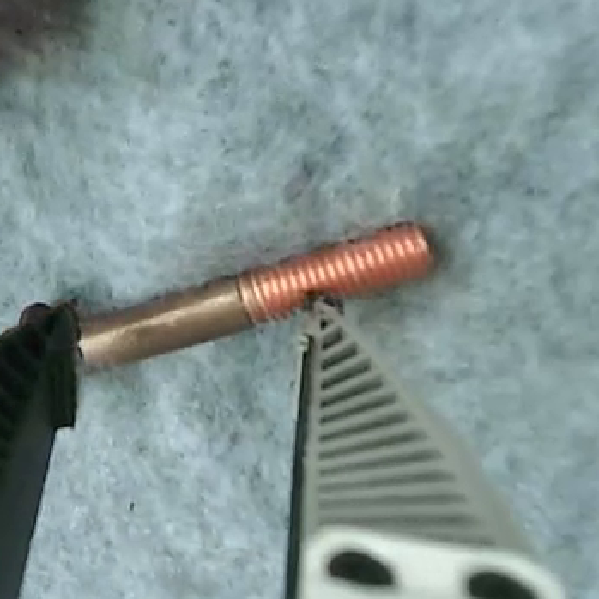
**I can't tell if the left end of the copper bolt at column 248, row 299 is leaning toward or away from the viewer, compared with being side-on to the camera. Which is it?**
Away

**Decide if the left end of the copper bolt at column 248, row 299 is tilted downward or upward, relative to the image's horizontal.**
Down

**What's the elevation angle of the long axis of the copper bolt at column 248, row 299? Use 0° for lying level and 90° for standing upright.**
1 deg

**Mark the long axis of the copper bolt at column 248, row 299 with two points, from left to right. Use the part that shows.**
column 81, row 351 and column 429, row 243

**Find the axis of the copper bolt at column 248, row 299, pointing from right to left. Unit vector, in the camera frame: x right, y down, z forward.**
x=-0.93, y=0.30, z=0.21

